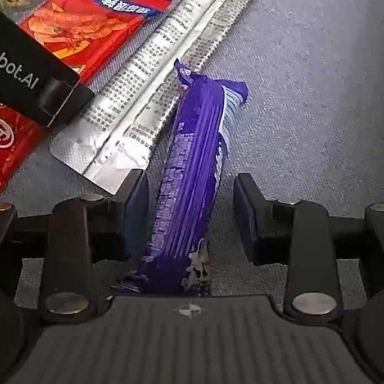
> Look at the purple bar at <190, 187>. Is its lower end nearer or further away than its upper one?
nearer
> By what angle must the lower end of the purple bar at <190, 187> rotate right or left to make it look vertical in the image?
turn it 12° right
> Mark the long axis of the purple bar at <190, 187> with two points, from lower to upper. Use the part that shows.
<165, 305> and <214, 69>
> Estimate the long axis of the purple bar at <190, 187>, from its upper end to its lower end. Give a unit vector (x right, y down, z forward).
[-0.18, 0.89, -0.43]
